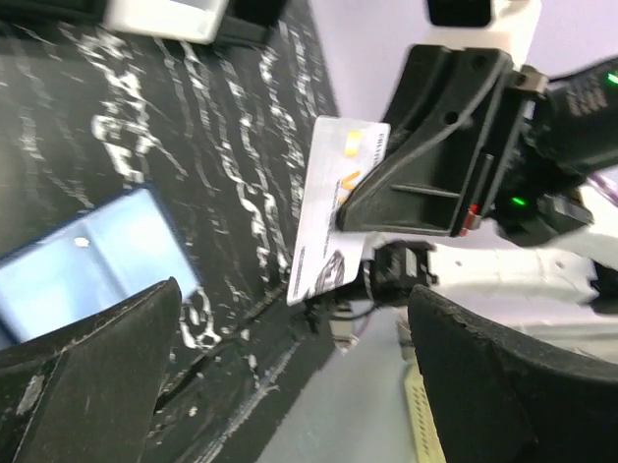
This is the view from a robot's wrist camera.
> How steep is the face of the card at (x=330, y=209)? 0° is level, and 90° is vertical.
29°
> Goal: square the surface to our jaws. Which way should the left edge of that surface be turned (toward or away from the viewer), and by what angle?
Turn it 46° away from the viewer
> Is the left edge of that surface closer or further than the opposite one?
Closer
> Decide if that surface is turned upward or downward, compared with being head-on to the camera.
Downward
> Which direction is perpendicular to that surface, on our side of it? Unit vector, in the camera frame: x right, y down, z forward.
(0.73, 0.30, -0.61)
